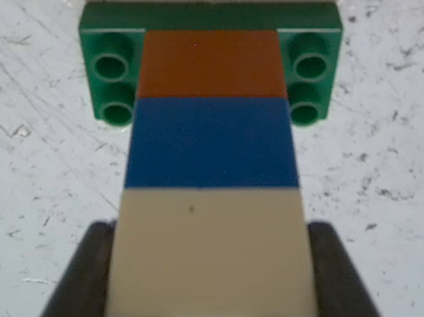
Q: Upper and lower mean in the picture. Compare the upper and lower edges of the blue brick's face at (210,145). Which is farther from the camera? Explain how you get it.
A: Normal (right, down, forward): [0.00, -0.62, -0.79]
Result: Upper
